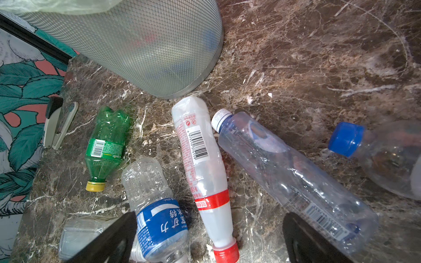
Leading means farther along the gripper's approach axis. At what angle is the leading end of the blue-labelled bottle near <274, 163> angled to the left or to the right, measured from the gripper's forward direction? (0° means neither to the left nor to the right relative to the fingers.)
Left by 42°.

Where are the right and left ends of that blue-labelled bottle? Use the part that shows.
<366, 243> and <215, 113>

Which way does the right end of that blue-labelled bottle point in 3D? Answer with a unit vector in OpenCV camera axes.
x=0.65, y=0.58, z=-0.49

